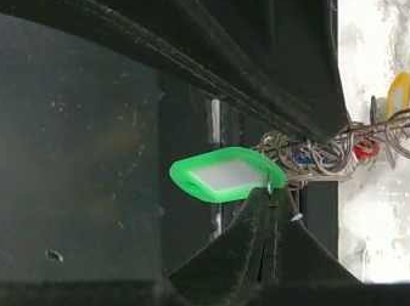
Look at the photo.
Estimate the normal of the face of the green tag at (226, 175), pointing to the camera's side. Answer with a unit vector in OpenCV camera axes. [-0.47, 0.71, -0.53]
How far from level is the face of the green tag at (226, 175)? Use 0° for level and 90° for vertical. 42 degrees.
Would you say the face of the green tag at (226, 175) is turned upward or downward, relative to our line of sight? Down.
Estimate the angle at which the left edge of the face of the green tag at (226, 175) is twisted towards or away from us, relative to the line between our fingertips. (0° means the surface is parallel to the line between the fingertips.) Away by 22 degrees.
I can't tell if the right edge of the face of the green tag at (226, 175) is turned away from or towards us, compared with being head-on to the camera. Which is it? Towards.
